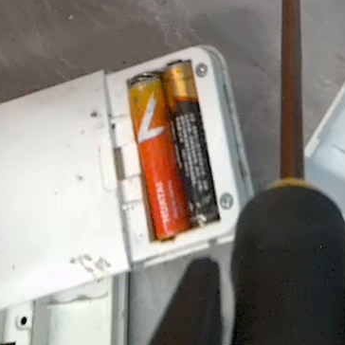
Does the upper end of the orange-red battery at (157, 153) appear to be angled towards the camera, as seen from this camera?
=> No.
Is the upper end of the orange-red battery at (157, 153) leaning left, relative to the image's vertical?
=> Yes.
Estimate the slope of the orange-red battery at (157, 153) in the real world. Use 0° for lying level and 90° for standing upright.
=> 8 degrees.
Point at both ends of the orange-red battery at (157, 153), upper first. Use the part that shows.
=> (143, 73) and (172, 238)
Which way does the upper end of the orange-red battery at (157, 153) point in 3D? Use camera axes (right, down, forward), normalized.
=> [-0.23, -0.96, 0.14]
